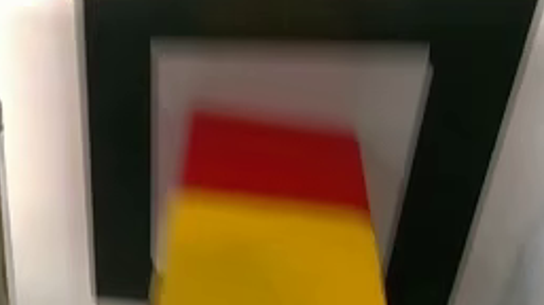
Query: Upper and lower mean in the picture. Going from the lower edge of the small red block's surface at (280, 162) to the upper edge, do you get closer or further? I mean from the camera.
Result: further
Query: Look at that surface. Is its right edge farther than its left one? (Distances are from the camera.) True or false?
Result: true
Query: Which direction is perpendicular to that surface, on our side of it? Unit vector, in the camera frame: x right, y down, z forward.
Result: x=0.16, y=-0.86, z=-0.49
